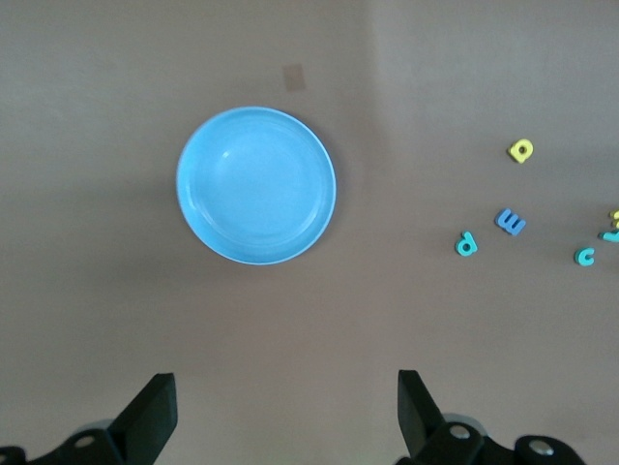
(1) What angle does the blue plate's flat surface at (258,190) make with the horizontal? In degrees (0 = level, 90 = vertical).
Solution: 1°
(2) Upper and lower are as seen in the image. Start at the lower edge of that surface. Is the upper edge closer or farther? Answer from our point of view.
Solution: Closer
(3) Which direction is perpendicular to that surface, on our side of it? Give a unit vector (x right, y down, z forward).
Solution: [0.00, 0.26, -0.97]
